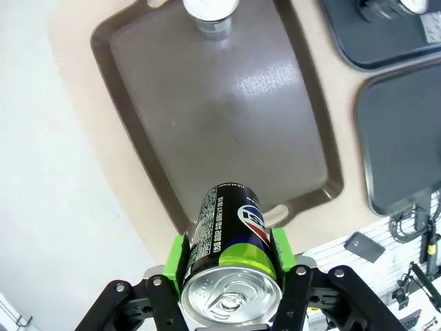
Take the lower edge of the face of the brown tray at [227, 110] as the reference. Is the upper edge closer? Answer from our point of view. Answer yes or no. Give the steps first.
Normal (right, down, forward): (-0.04, 0.35, -0.93)
Result: yes
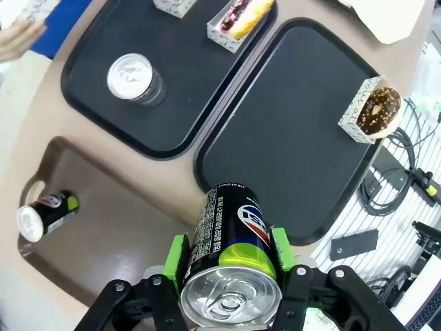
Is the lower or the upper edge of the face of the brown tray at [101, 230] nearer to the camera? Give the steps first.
Normal (right, down, forward): (0.05, 0.15, -0.99)
Result: upper
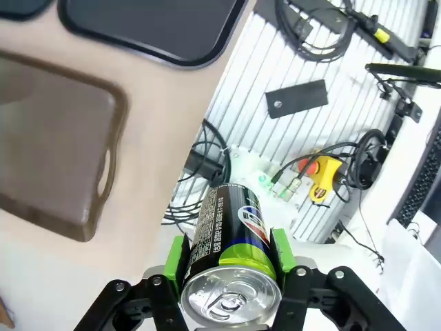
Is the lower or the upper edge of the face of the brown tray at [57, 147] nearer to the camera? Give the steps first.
Normal (right, down, forward): (0.18, 0.38, -0.91)
Result: upper
